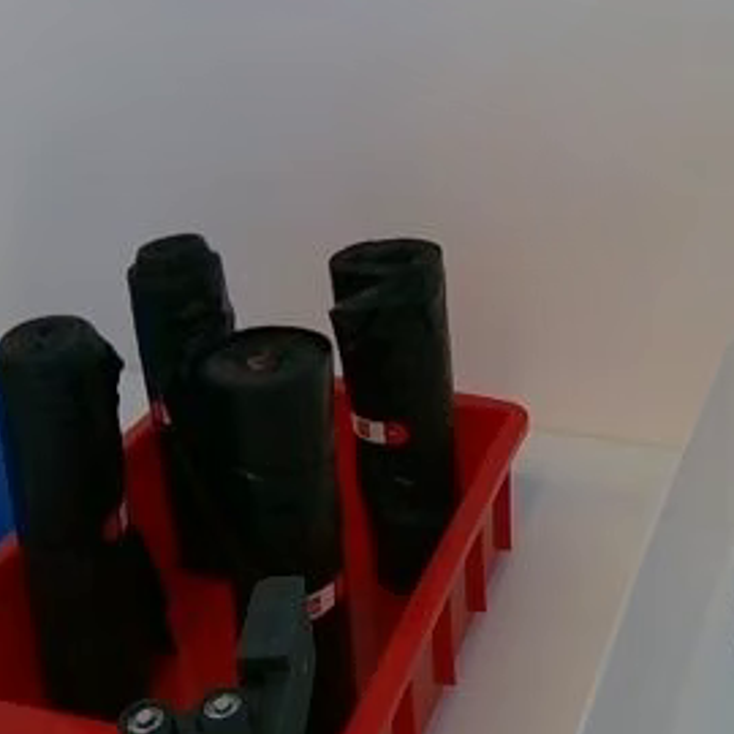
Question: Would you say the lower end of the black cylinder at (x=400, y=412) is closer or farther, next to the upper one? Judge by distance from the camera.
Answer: Farther.

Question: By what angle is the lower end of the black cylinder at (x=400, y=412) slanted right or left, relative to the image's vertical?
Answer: 6° right.

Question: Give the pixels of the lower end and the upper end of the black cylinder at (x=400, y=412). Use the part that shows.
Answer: (x=419, y=590) and (x=381, y=240)

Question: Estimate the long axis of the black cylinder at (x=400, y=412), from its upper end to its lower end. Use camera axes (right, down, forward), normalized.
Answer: [0.11, 0.89, 0.45]

